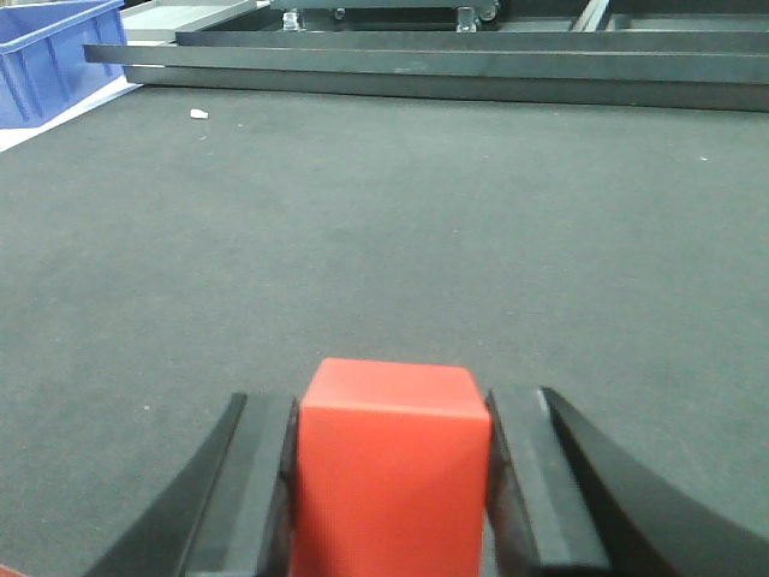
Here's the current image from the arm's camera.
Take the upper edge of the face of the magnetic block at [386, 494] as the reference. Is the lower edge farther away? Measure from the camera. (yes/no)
yes
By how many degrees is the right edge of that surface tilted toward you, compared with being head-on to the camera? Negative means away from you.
0
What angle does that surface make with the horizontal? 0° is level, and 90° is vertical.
68 deg
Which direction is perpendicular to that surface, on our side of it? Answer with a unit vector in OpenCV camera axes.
(0.00, 0.24, -0.97)
